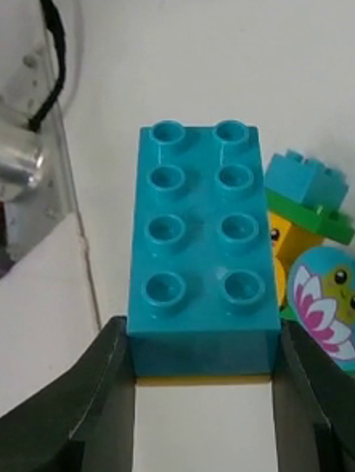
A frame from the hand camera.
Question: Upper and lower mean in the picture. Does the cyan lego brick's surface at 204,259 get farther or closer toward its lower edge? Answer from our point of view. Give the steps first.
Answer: Normal (right, down, forward): [-0.08, -0.63, -0.77]
Result: Closer.

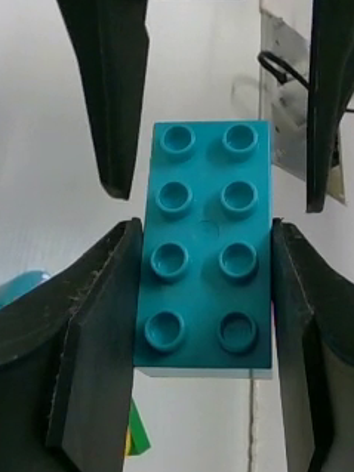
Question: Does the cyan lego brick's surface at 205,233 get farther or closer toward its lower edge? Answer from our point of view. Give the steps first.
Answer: Normal (right, down, forward): [-0.11, -0.40, -0.91]
Result: Closer.

